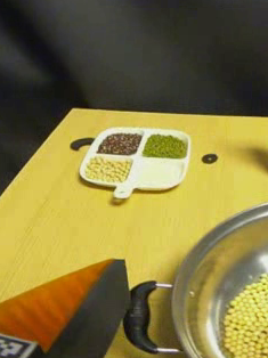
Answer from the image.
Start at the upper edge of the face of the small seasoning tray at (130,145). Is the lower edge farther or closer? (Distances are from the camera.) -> Closer
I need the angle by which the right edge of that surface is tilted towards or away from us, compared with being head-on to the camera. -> Towards by 6°
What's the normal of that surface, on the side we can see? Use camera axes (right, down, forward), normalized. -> [-0.06, -0.74, -0.67]
